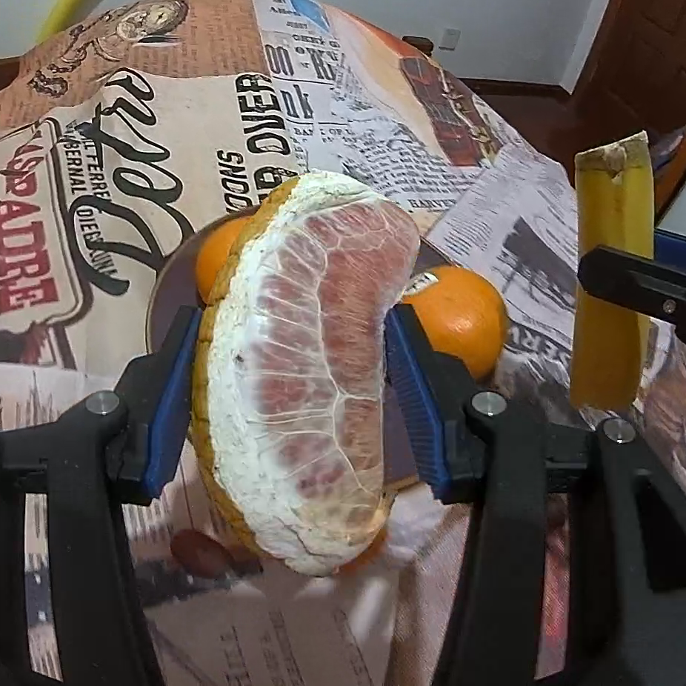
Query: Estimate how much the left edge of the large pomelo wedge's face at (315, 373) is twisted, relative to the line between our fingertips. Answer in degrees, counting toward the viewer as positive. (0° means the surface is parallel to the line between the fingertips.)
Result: 30
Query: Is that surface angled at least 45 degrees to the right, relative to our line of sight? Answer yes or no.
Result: No
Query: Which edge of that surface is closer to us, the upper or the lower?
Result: Lower
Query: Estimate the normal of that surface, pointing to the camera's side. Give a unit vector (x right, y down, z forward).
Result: x=0.58, y=-0.25, z=-0.78
